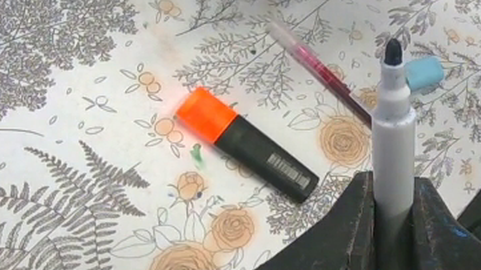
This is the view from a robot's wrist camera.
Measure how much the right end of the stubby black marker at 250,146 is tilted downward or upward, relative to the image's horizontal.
downward by 36 deg
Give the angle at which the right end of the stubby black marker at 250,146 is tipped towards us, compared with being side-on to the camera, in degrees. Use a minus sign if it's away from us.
0
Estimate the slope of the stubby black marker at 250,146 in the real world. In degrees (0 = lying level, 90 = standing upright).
2 deg
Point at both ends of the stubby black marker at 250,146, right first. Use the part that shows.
312,192 and 186,99
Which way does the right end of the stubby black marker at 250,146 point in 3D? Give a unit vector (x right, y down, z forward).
(0.79, 0.61, -0.03)
